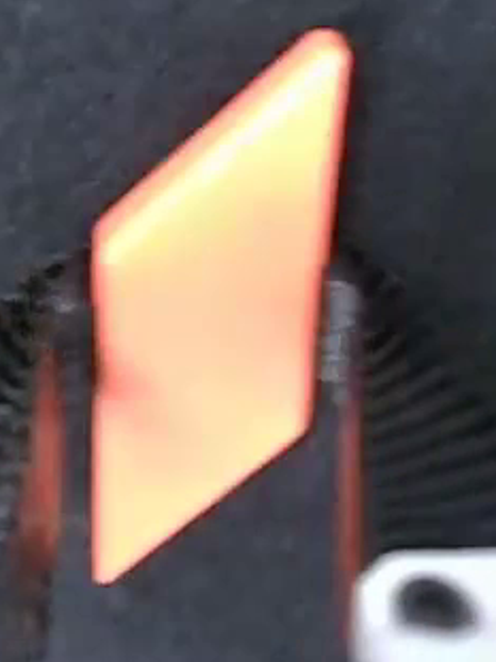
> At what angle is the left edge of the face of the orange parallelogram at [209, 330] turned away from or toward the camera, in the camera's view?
Toward the camera by 6°
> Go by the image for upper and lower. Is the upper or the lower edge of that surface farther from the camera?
The lower edge
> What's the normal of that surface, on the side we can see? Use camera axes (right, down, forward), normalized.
(0.13, 0.56, -0.82)
